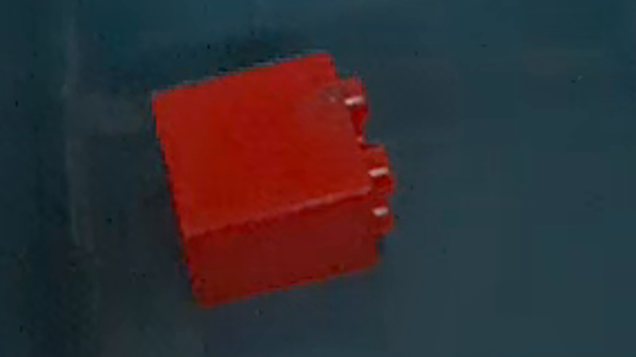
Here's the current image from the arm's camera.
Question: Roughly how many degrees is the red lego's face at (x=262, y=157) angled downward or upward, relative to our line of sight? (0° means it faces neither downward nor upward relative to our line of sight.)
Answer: 28° up

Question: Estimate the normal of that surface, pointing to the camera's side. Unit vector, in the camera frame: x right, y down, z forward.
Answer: [-0.01, -0.46, -0.89]

